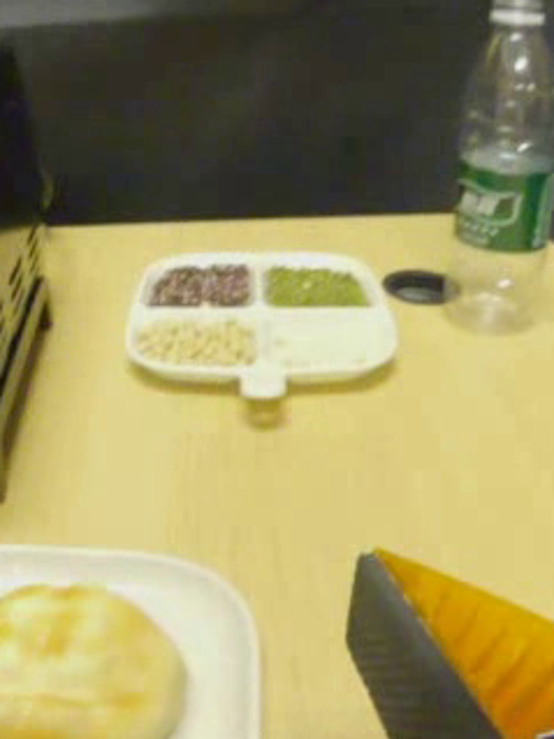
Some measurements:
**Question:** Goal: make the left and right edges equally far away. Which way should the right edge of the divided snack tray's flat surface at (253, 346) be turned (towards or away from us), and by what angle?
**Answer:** 0°

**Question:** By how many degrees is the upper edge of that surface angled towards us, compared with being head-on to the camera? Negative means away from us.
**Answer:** -53

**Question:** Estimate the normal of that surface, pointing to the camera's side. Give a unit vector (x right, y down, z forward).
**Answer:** x=0.02, y=-0.78, z=-0.62

